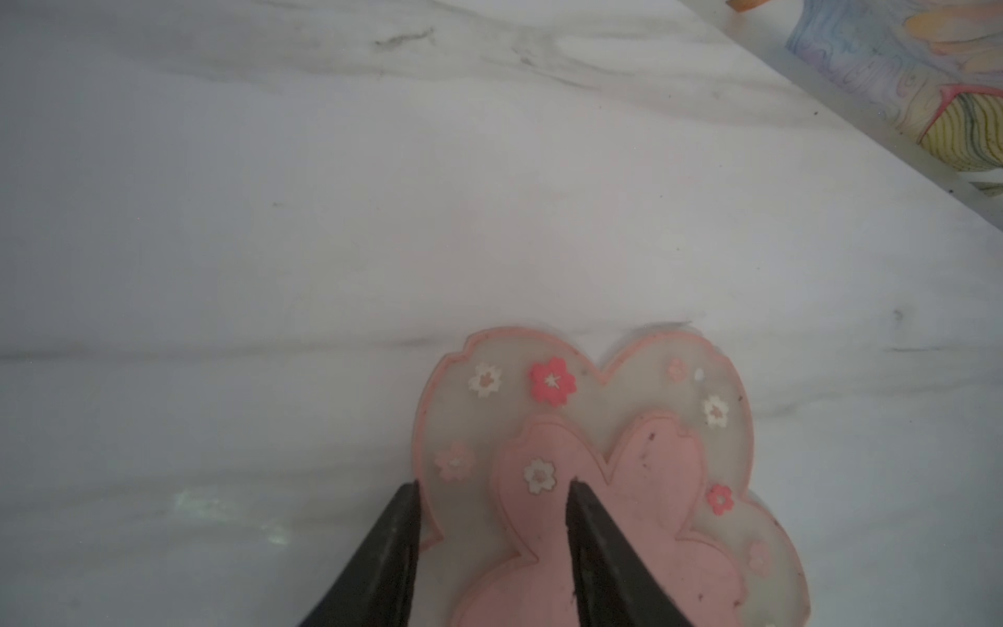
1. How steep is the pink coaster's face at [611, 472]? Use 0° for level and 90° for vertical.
0°.
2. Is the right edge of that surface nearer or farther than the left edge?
Farther.
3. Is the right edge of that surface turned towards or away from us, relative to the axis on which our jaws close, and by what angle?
Away from us by 14°.
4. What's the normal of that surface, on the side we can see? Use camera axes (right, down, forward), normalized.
x=0.26, y=-0.12, z=-0.96
